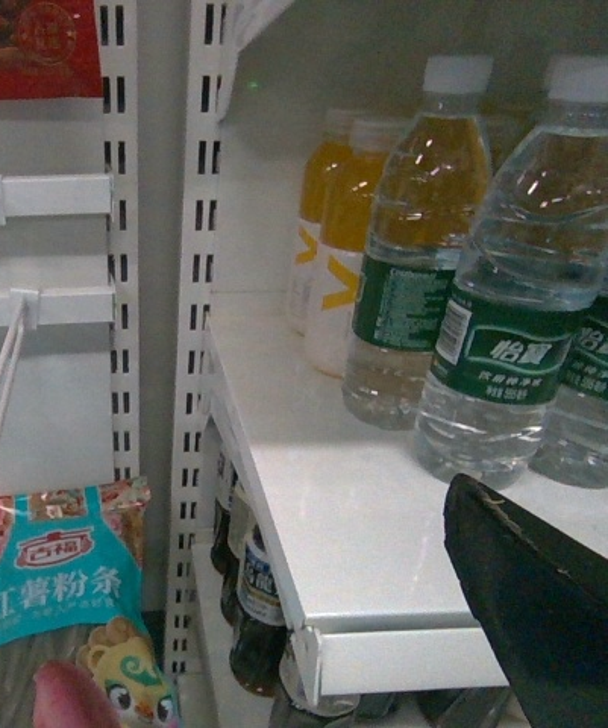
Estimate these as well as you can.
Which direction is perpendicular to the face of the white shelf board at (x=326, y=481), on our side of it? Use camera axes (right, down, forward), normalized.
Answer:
[0.11, -0.88, -0.46]
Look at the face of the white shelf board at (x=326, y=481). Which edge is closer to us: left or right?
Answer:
left
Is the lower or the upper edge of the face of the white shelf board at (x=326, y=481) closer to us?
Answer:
lower
